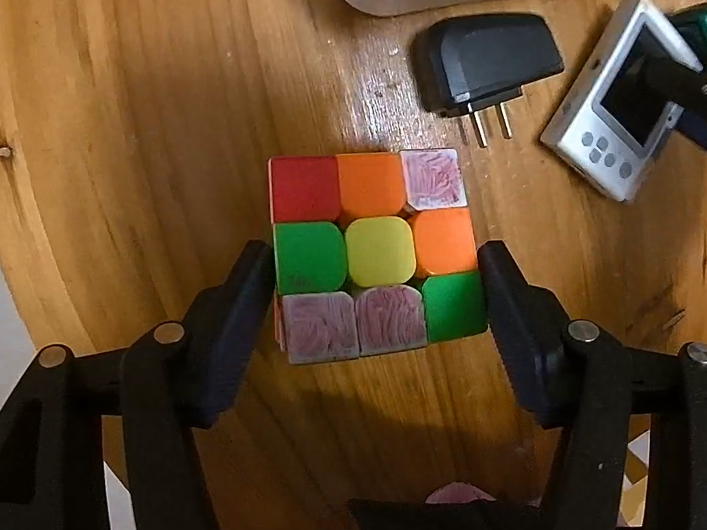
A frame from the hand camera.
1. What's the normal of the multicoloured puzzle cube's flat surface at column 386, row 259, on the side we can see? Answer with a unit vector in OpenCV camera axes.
[0.08, -0.02, -1.00]
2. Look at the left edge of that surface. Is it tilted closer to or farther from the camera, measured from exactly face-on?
closer to the camera
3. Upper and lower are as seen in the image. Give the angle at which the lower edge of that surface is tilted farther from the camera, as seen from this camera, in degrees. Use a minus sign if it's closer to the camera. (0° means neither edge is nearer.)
-2
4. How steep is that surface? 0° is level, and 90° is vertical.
20 degrees
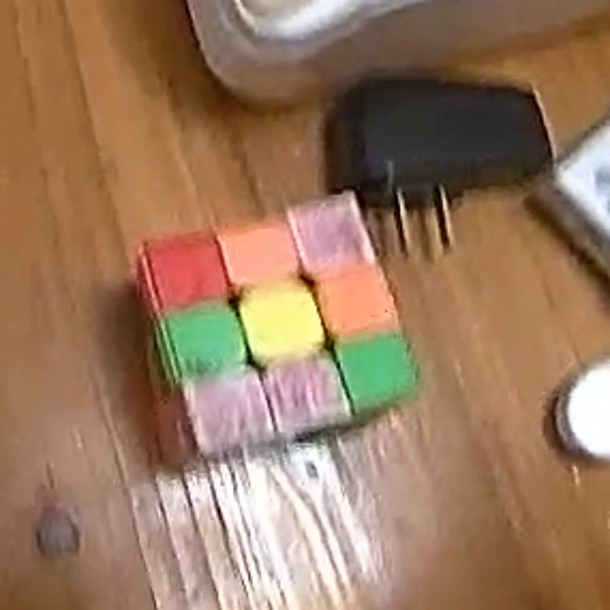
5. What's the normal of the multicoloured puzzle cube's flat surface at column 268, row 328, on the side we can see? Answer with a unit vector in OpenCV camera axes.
[0.18, -0.21, -0.96]
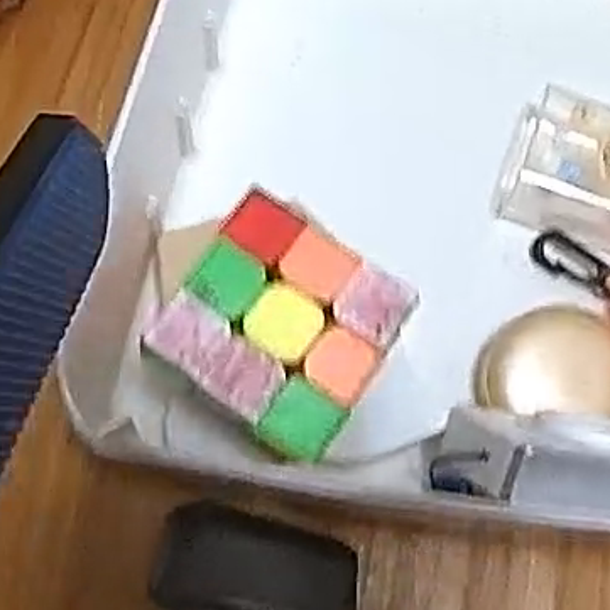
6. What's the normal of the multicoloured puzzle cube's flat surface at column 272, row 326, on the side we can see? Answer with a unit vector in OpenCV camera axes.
[0.13, -0.19, -0.97]
